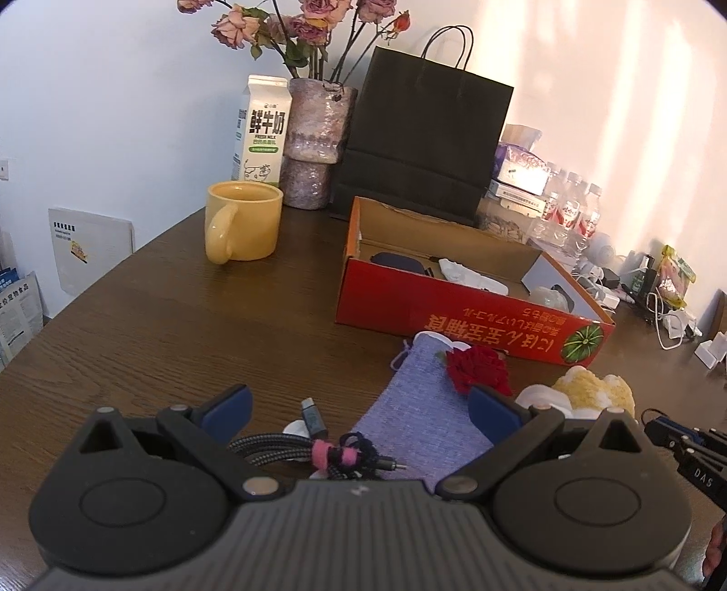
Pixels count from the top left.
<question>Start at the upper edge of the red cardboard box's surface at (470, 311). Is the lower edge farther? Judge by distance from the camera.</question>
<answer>Yes.</answer>
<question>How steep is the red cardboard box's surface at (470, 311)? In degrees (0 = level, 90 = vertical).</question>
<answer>88 degrees.</answer>
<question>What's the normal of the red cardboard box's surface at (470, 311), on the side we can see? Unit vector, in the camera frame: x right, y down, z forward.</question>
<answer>x=-0.02, y=0.54, z=-0.84</answer>
